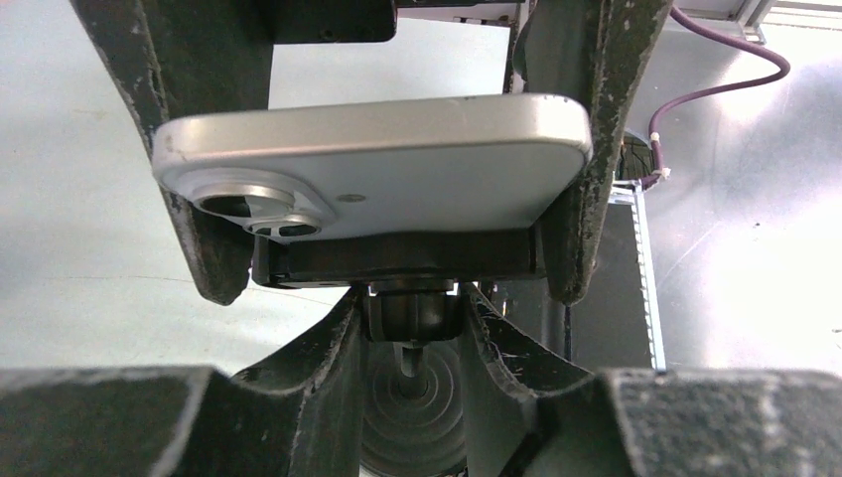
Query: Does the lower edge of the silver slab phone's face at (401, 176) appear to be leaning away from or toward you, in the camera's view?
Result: Away from me
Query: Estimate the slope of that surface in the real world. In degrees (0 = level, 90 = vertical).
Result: 72°
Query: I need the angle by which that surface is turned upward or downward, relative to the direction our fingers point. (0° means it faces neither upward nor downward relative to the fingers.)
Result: Downward by 23°
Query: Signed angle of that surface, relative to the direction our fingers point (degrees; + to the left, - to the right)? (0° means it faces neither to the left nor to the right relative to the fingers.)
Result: -3
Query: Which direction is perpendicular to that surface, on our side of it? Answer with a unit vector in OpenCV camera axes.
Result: (0.05, 0.96, -0.28)
